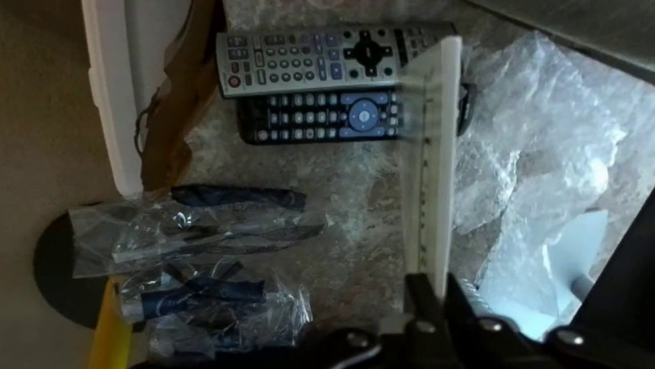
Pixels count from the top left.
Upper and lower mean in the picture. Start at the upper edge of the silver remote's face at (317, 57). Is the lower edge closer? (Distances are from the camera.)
Yes.
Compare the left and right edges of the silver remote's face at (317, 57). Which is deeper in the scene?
The right edge.
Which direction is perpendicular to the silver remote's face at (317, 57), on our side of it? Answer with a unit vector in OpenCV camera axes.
[0.15, -0.24, -0.96]
